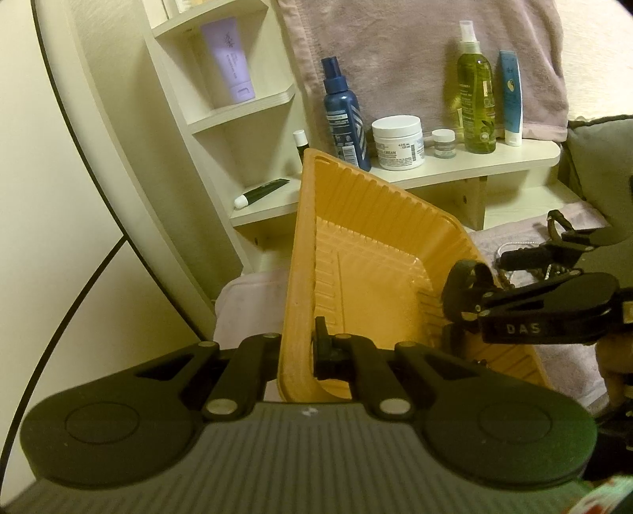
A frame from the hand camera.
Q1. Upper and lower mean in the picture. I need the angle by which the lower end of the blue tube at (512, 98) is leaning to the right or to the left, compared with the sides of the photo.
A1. 4 degrees to the right

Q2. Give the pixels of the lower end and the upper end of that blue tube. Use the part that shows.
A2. (513, 146) and (507, 50)

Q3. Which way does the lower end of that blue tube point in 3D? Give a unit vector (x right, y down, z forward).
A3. x=0.19, y=0.82, z=0.54

